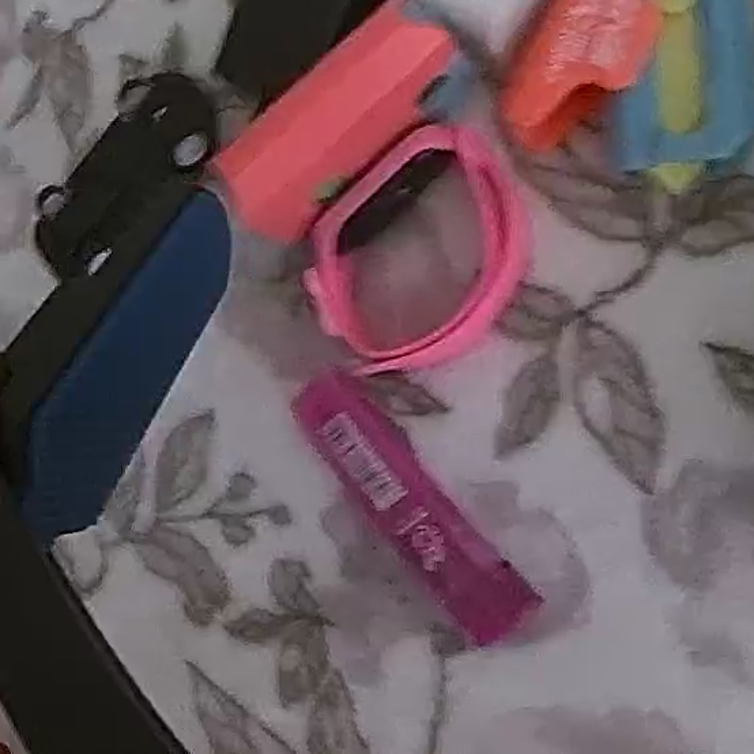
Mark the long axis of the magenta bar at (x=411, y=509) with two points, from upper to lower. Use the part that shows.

(x=315, y=377) and (x=516, y=632)

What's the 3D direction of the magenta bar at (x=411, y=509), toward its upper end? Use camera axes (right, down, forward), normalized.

x=-0.54, y=-0.77, z=0.34

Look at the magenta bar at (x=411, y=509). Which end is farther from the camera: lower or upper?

Upper

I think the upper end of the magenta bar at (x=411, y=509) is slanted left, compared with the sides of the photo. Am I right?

Yes

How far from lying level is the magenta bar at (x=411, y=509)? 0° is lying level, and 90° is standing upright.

2 deg

